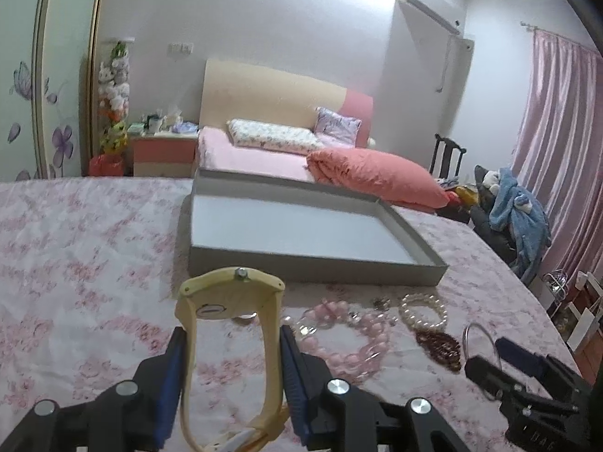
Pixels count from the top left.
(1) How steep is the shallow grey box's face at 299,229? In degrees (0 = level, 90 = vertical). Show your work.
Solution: Normal (right, down, forward): x=0.27, y=-0.84, z=-0.46
Up: x=0.27, y=-0.85, z=-0.45
Result: 1°
